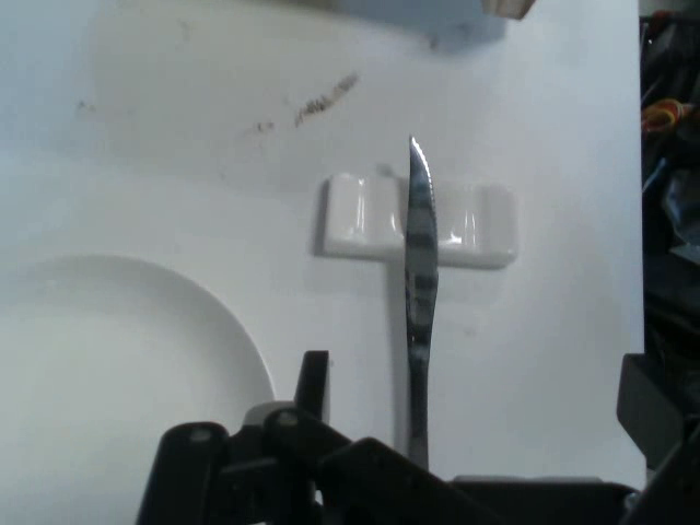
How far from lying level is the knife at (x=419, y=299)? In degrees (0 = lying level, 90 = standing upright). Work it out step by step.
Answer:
Ends: upper (x=420, y=137); lower (x=418, y=468)
Axis, lower to upper (right, down, forward): (0.02, -1.00, 0.06)
Up: (0.10, -0.22, -0.97)
Result: 9 deg
